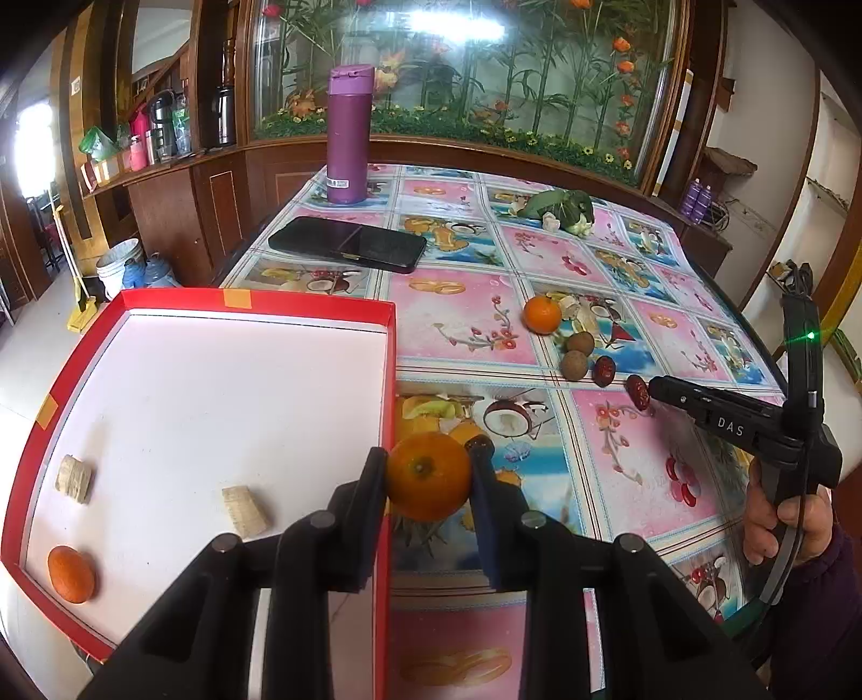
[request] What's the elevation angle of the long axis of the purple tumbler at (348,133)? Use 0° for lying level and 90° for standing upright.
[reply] 86°
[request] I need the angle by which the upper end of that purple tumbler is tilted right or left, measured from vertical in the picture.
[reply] 2° right
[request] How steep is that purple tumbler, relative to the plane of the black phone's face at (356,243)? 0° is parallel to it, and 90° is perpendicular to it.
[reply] 86°
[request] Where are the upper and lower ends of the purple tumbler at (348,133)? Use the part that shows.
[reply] (352,64) and (347,204)
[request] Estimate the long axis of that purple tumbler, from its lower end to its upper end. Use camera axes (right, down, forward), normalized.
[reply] [0.12, -0.72, -0.69]
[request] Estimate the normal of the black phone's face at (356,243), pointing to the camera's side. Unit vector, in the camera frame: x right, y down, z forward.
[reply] [0.17, -0.68, -0.71]
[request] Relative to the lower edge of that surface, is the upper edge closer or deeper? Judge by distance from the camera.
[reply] deeper
